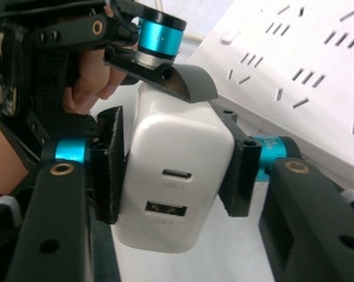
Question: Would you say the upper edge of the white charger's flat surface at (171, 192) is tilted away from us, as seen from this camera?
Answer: nope

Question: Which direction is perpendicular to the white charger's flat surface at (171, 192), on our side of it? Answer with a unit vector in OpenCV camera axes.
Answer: x=0.07, y=0.35, z=-0.93

